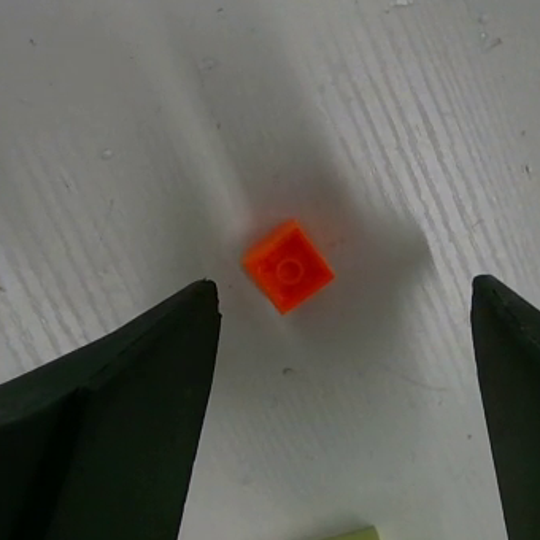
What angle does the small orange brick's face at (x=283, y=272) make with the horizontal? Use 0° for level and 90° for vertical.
8 deg.
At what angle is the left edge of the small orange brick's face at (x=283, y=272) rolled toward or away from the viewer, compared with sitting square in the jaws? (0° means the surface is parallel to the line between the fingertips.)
14 deg toward.
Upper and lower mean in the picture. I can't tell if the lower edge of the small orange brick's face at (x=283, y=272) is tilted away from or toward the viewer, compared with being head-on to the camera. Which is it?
Away.
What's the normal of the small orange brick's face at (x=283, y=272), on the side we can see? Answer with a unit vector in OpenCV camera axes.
(0.08, 0.14, -0.99)
